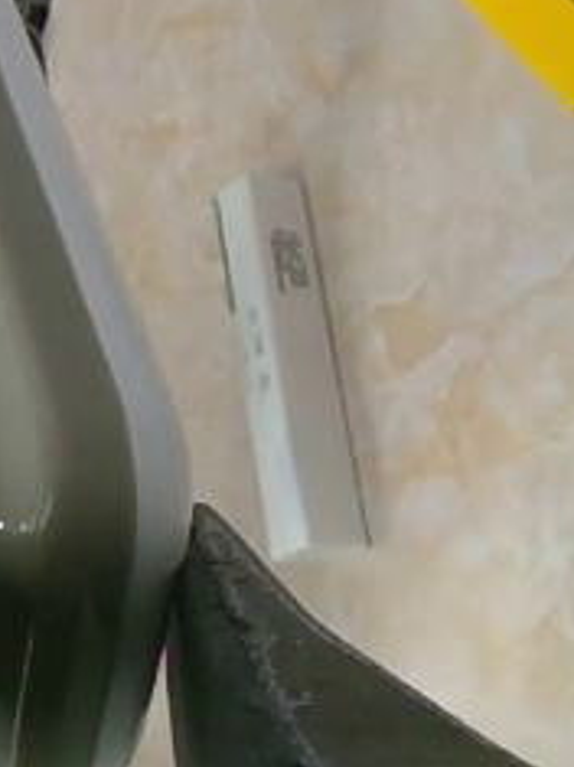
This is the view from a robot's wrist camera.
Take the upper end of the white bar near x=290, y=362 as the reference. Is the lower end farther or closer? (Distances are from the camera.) closer
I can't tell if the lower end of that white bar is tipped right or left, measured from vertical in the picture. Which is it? right
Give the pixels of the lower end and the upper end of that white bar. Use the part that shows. x=324, y=552 and x=256, y=174
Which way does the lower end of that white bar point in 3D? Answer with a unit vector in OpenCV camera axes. x=0.16, y=0.94, z=-0.30
